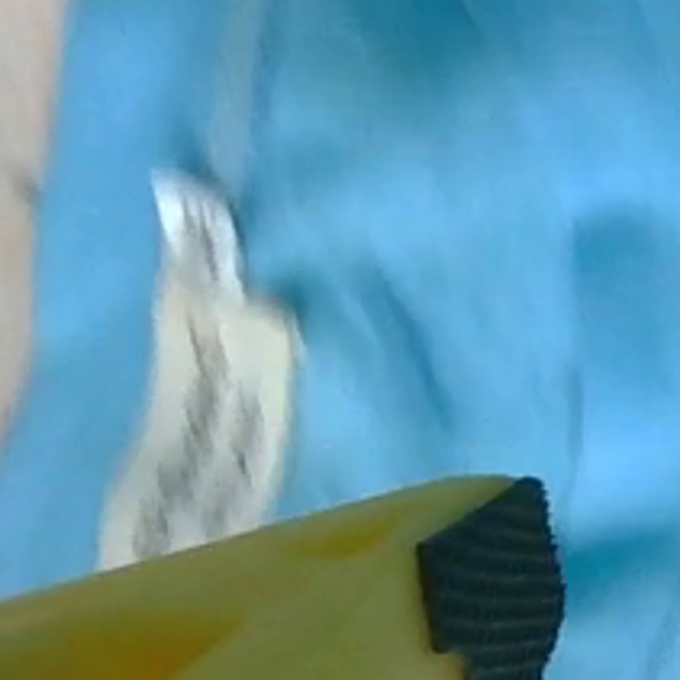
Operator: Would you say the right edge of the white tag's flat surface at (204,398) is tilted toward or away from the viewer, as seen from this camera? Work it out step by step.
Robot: Normal (right, down, forward): x=-0.34, y=0.33, z=-0.88
Result: Toward
